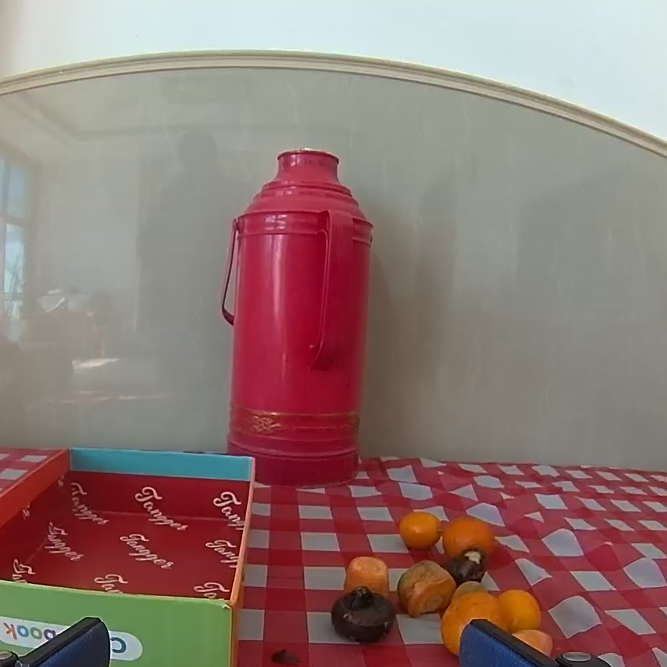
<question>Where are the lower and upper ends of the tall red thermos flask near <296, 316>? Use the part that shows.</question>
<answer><296, 484> and <296, 149></answer>
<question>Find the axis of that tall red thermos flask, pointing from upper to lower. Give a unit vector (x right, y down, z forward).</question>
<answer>[-0.02, 1.00, 0.06]</answer>
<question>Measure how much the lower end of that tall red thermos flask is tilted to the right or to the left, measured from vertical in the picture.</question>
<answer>0 degrees</answer>
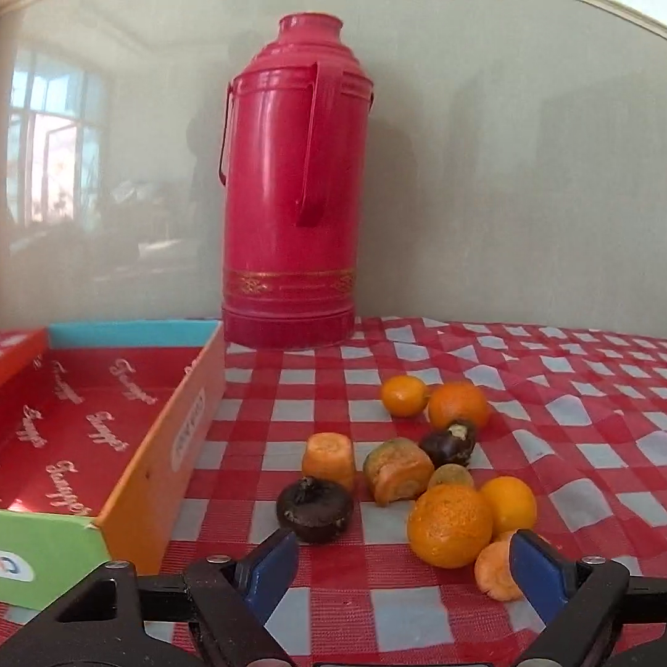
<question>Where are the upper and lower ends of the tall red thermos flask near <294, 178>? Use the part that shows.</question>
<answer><314, 13> and <286, 348></answer>
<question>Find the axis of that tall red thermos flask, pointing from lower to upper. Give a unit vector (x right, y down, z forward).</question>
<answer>[0.05, -0.93, -0.36]</answer>
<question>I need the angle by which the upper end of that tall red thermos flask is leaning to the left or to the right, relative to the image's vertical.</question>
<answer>5 degrees right</answer>
